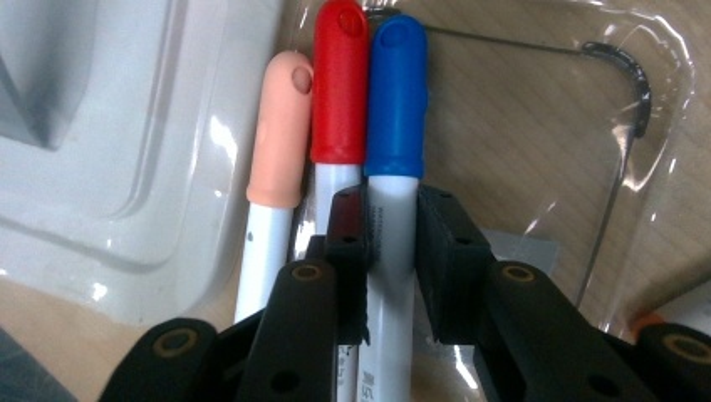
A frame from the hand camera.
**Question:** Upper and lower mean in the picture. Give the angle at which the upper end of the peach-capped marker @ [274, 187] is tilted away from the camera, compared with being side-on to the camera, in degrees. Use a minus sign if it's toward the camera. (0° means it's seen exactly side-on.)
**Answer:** -7

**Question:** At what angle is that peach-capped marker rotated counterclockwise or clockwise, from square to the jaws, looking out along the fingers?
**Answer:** clockwise by 10°

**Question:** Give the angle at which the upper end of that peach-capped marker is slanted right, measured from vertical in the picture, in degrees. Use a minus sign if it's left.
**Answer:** 8

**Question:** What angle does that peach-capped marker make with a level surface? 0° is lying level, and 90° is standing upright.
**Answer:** 4°

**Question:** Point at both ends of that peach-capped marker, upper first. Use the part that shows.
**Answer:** [294, 52] and [254, 322]

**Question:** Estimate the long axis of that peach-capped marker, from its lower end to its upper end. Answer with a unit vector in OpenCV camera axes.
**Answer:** x=0.17, y=-0.98, z=-0.11

